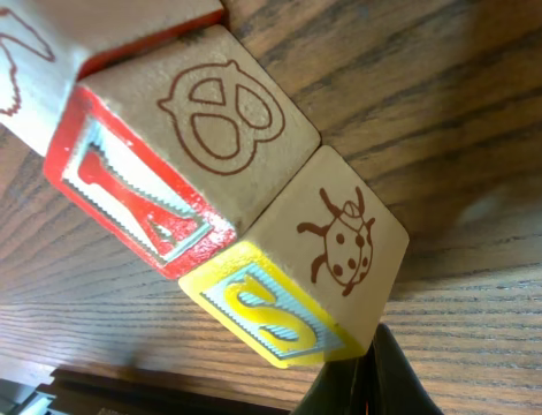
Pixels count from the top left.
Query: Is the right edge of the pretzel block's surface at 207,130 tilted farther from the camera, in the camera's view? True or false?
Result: True.
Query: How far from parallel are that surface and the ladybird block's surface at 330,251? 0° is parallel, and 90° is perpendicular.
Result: 0°.
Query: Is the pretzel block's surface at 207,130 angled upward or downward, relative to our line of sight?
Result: Up.
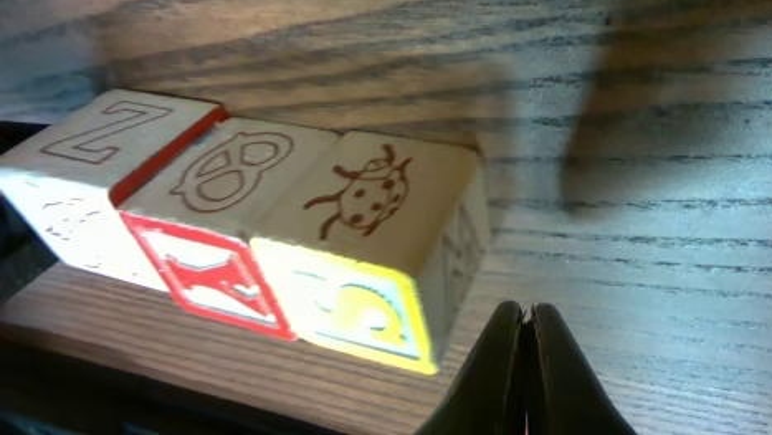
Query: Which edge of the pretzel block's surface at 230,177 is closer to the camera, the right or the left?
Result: Right.
